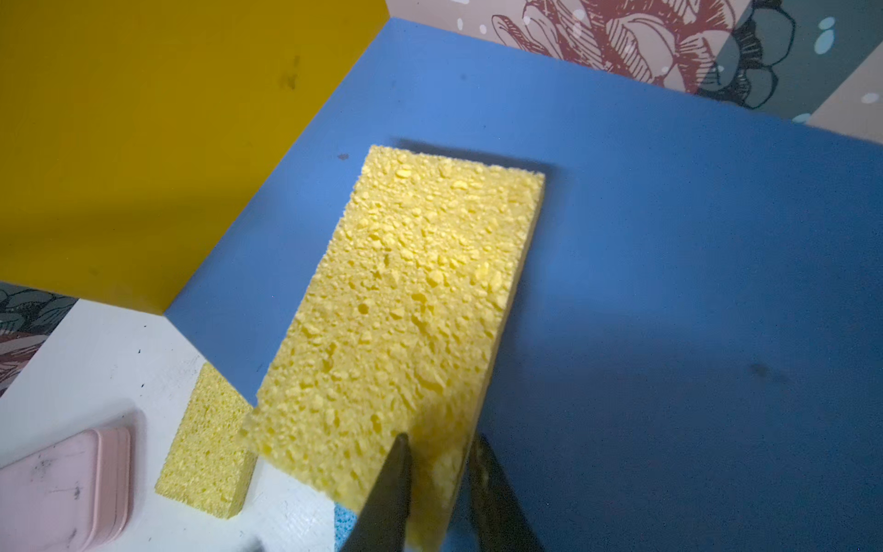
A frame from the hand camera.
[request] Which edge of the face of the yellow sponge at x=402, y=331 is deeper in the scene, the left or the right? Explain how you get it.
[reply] Normal (right, down, forward): (-0.19, -0.33, -0.92)
Result: Left
